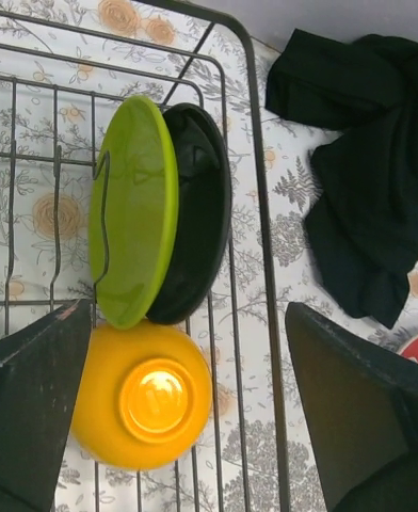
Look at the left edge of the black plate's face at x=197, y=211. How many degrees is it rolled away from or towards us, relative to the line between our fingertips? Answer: away from us by 50 degrees
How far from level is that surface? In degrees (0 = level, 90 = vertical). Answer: 73 degrees
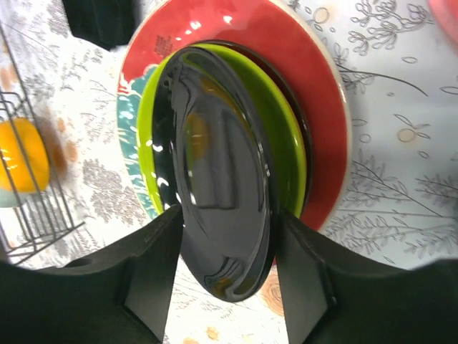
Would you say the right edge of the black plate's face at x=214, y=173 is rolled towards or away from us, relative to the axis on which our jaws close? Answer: towards us
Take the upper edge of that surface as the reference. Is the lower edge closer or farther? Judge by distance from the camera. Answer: farther
